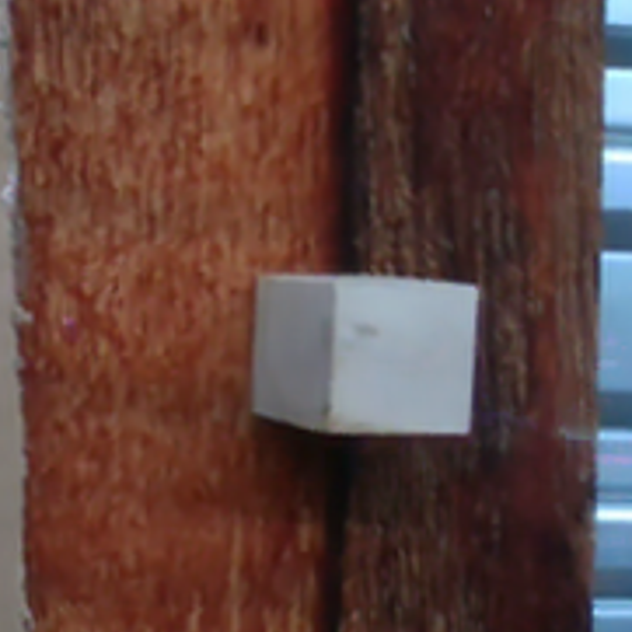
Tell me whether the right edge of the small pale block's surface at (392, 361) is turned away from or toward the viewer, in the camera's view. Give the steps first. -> Normal (right, down, forward): (0.50, 0.07, -0.86)
Result: Away
